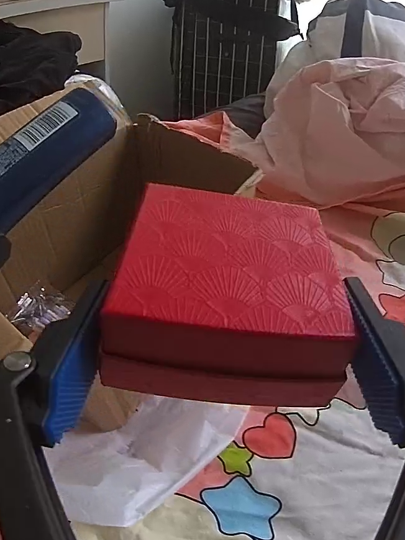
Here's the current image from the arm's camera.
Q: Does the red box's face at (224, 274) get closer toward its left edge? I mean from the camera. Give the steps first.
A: Normal (right, down, forward): [0.11, -0.71, -0.69]
Result: Yep
